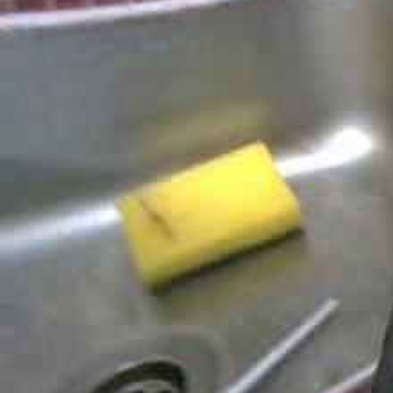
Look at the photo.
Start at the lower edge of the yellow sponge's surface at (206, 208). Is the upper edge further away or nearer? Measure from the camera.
further away
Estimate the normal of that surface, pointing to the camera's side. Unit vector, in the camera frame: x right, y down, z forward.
[-0.21, -0.60, -0.77]
